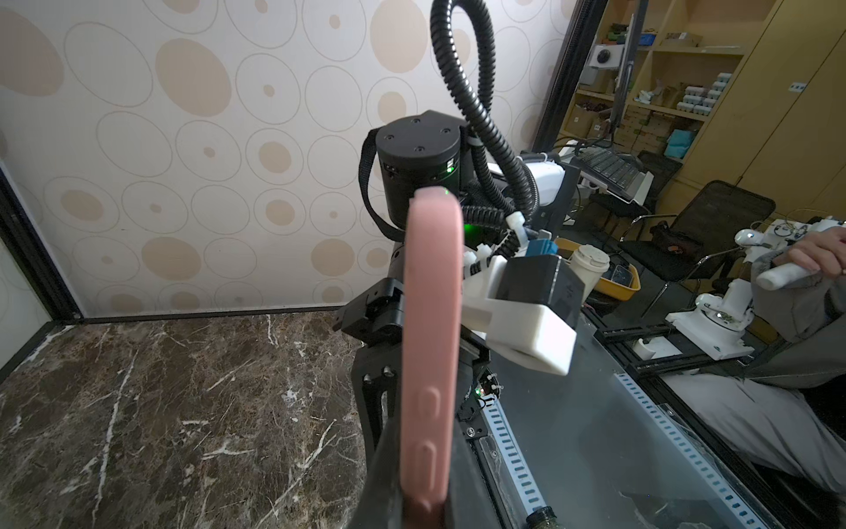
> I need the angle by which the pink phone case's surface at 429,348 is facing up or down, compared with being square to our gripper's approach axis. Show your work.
Normal (right, down, forward): (-0.03, 0.20, -0.98)
Fingers: (-0.02, -0.45, 0.89)
Result: Up by 15°.
